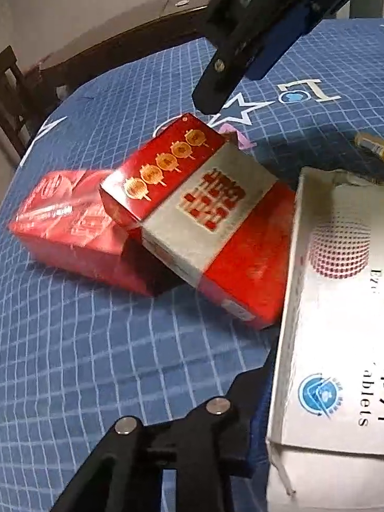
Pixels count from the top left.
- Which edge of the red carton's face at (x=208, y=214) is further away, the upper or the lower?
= The upper edge.
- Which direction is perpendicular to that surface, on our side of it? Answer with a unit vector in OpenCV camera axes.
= [0.04, -0.34, -0.94]
